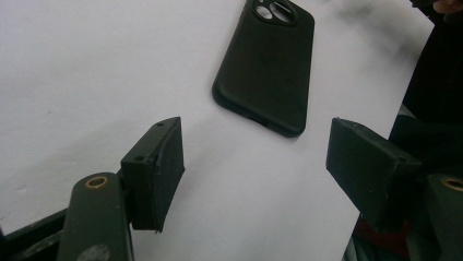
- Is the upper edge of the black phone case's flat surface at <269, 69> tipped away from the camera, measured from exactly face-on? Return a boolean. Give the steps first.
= Normal (right, down, forward): [0.38, -0.41, -0.83]
Result: true
